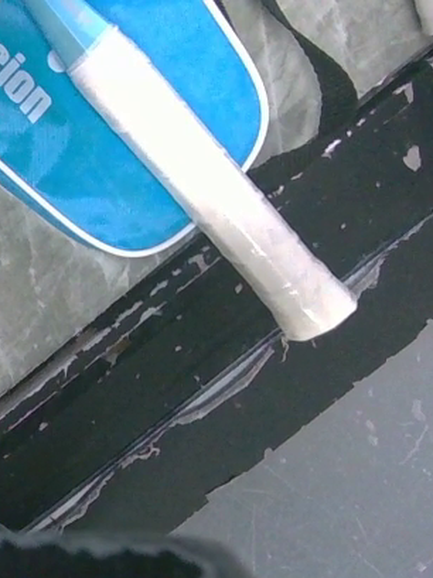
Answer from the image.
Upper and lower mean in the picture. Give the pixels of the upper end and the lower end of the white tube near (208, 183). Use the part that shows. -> (89, 47) and (333, 328)
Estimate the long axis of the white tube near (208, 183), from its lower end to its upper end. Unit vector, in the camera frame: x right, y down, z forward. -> [-0.57, -0.70, -0.42]
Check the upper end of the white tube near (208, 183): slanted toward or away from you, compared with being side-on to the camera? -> toward
